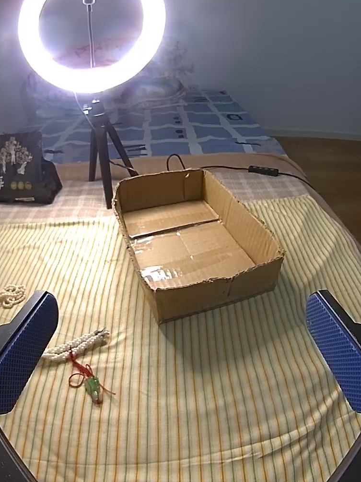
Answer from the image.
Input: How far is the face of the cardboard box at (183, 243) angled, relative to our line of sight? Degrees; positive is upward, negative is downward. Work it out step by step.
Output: Normal (right, down, forward): (-0.01, -0.78, -0.63)
Result: 51
